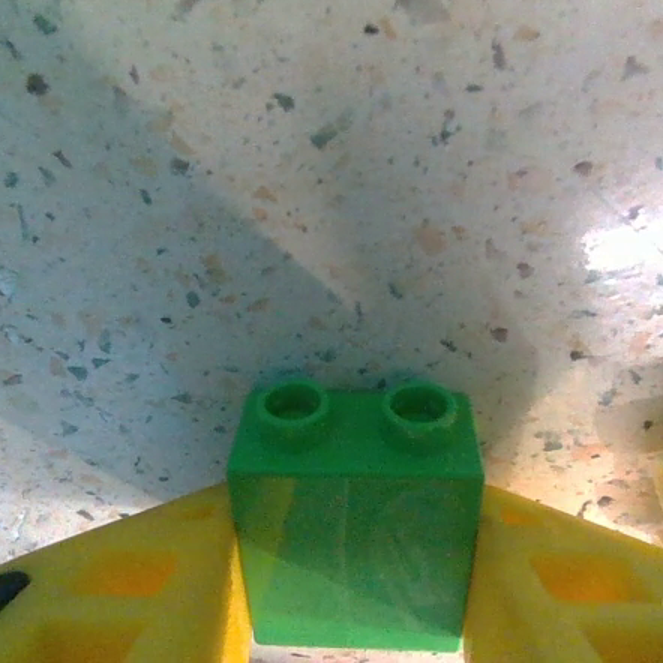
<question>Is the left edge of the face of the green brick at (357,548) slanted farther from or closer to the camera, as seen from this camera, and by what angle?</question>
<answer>1 degree farther from the camera.</answer>
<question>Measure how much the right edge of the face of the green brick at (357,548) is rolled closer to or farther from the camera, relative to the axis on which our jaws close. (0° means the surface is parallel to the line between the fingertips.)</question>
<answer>0 degrees.</answer>
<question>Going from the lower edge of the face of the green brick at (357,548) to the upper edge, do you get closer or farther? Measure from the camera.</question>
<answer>Closer.</answer>
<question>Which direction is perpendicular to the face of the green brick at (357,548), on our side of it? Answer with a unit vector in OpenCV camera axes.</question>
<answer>(-0.05, 0.49, -0.87)</answer>
